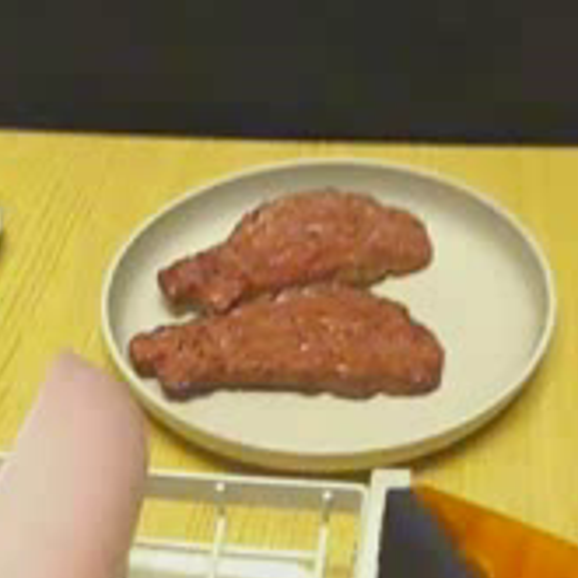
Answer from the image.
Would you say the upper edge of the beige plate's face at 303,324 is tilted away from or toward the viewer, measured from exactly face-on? away from the viewer
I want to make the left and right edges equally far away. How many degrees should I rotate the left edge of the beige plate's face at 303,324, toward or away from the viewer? turn it toward the viewer by 1 deg
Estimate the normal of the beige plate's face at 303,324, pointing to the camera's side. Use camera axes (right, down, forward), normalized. [-0.02, -0.71, -0.70]
